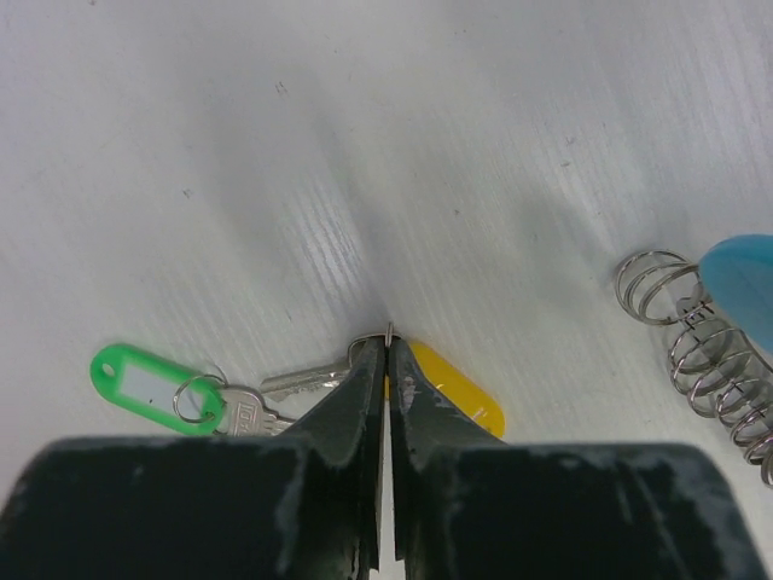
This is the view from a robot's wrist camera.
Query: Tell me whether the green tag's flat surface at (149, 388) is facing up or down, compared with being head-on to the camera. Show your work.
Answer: Normal (right, down, forward): (-0.10, 0.22, -0.97)
Result: down
